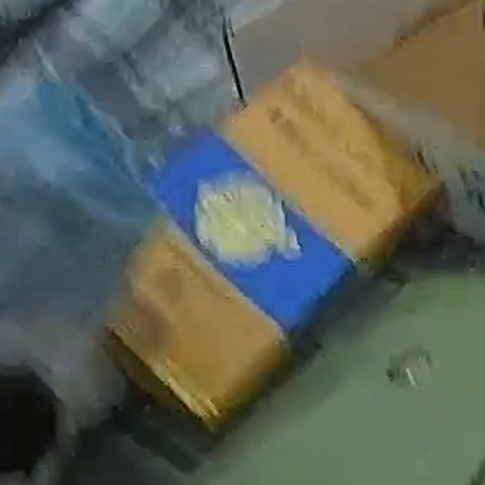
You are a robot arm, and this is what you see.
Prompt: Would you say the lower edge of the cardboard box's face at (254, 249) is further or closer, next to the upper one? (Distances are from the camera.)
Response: Closer.

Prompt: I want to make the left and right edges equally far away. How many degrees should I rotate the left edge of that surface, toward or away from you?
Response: Turn it away from me by 8°.

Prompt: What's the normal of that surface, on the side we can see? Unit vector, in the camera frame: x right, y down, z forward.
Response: [0.11, -0.40, -0.91]

